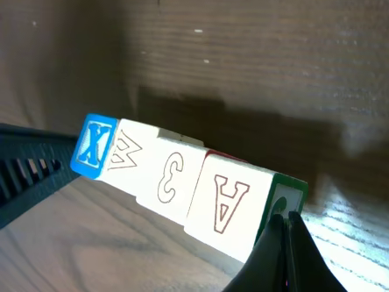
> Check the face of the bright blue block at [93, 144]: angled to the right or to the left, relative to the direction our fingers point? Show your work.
Normal (right, down, forward): [-0.64, -0.18, -0.75]
Fingers: [0.26, -0.45, 0.85]
Result: Left.
